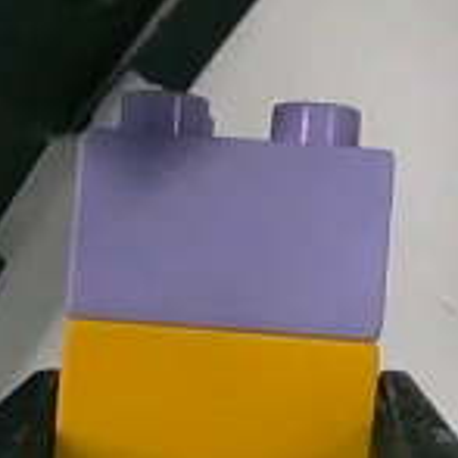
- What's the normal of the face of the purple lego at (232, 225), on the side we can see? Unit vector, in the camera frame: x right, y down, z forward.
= [-0.01, -0.01, -1.00]
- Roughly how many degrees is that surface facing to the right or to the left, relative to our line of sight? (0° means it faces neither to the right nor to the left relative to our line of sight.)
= left by 1°
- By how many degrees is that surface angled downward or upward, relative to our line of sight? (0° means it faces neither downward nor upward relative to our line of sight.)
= up by 1°
